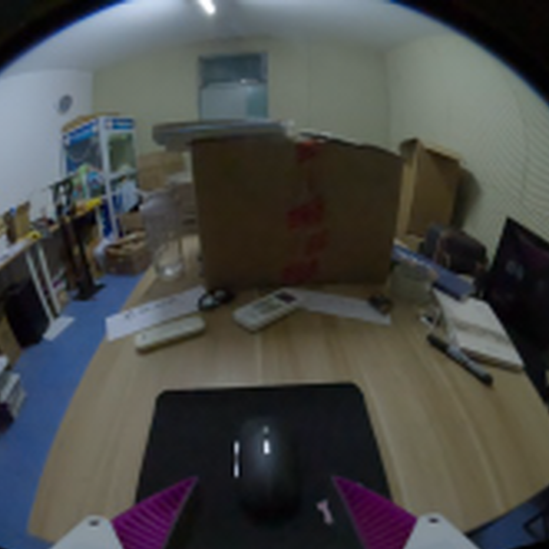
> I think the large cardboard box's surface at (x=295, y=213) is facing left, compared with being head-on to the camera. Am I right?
no
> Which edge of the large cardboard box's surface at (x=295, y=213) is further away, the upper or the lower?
lower
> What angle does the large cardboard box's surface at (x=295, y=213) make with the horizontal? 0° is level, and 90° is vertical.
90 degrees
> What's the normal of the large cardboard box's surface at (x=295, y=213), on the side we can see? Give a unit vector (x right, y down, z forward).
[0.18, 0.40, -0.90]
